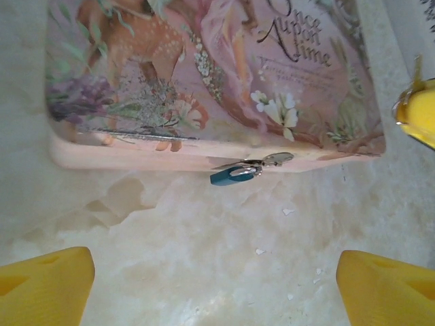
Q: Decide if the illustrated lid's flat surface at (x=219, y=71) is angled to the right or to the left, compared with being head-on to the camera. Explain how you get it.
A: Normal (right, down, forward): (0.55, -0.20, -0.81)
Result: Right
